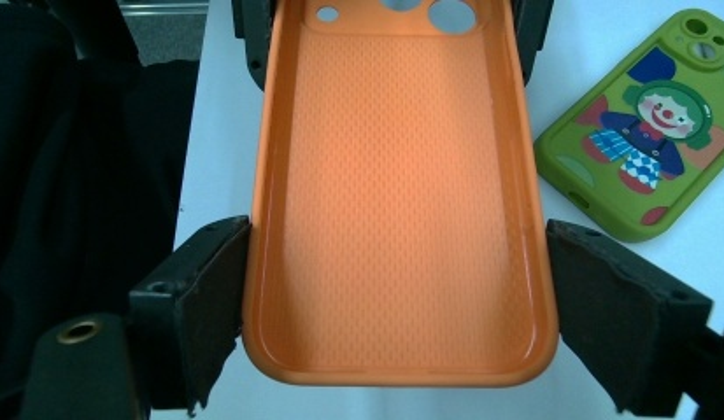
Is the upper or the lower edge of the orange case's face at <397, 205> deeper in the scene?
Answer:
upper
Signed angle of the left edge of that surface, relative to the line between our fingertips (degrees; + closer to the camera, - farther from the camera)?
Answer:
0
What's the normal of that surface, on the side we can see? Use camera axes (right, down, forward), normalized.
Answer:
(0.02, -0.34, -0.94)
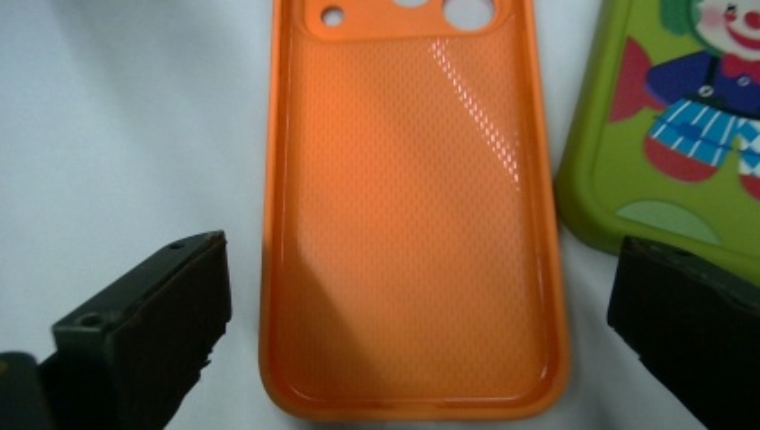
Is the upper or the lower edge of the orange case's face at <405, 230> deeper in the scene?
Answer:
upper
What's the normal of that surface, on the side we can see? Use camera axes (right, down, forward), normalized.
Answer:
(-0.07, -0.23, -0.97)
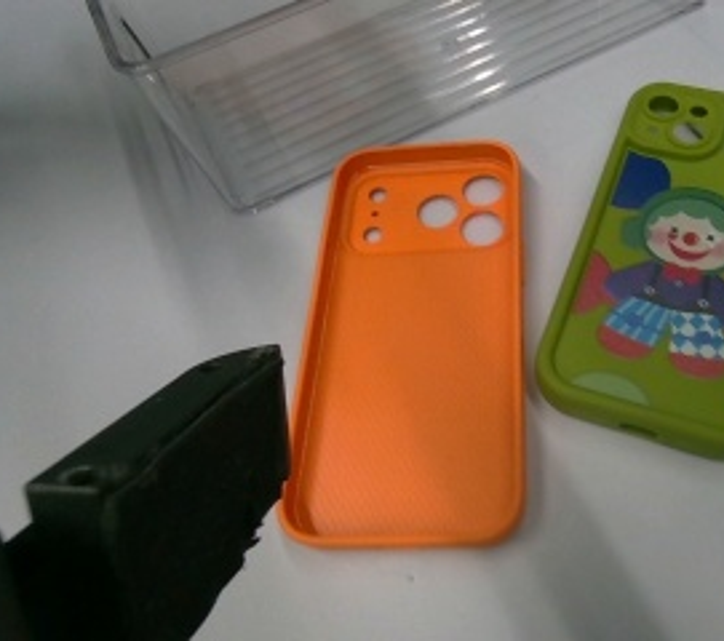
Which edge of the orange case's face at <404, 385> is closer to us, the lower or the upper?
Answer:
lower
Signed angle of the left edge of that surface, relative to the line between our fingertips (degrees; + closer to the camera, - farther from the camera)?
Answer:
-6
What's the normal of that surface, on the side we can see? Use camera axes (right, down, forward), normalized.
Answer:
(-0.31, -0.48, -0.82)
